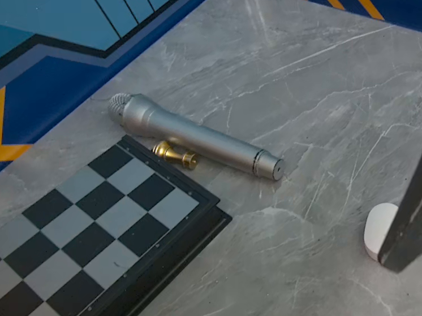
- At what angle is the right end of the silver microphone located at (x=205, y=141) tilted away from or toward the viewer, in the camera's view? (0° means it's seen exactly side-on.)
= 38° toward
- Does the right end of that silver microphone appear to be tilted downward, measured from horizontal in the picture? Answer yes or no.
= yes
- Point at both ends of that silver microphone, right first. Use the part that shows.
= (x=283, y=173) and (x=108, y=101)
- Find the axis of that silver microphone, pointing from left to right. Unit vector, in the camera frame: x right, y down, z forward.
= (0.76, 0.32, -0.57)
